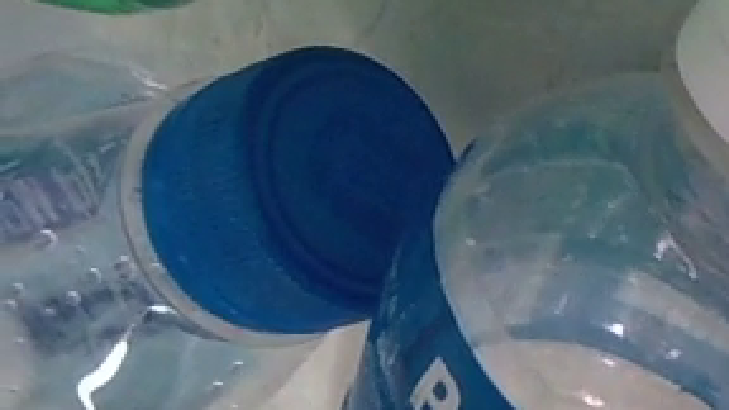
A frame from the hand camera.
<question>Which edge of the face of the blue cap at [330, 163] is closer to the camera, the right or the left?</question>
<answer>Left.</answer>
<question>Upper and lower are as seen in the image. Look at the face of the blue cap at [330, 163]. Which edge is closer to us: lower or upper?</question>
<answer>Lower.</answer>
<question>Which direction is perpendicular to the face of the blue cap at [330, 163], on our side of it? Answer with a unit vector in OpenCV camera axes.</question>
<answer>(0.45, -0.24, -0.86)</answer>
